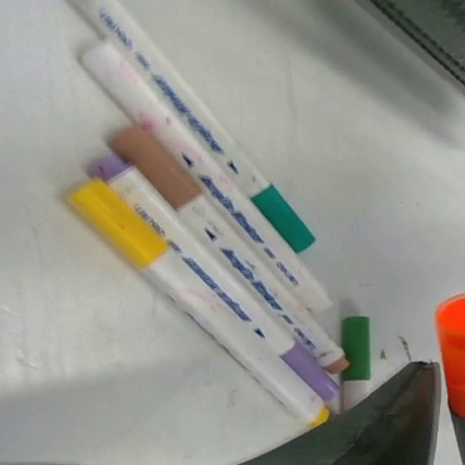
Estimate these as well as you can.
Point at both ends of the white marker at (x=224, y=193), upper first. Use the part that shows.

(x=92, y=47) and (x=326, y=308)

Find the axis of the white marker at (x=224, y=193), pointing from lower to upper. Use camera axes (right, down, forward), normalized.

[-0.63, -0.77, -0.12]

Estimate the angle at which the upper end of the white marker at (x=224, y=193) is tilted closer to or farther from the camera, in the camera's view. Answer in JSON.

{"direction": "closer", "degrees": 4}

